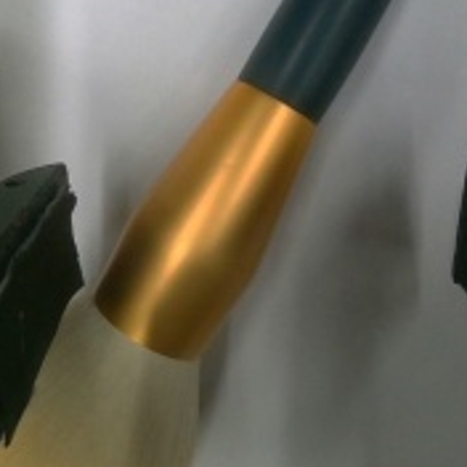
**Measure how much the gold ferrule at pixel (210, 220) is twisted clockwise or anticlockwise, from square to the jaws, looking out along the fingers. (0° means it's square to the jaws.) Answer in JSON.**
{"direction": "clockwise", "degrees": 32}

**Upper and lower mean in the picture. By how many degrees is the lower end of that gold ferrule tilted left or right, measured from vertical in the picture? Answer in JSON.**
{"direction": "left", "degrees": 30}

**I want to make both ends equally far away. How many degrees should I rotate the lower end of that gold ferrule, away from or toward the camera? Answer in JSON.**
{"turn": "toward", "degrees": 1}

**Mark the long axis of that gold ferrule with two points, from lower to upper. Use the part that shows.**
(138, 342) and (279, 102)

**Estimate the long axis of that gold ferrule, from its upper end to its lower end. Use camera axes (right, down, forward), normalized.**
[-0.51, 0.86, 0.01]

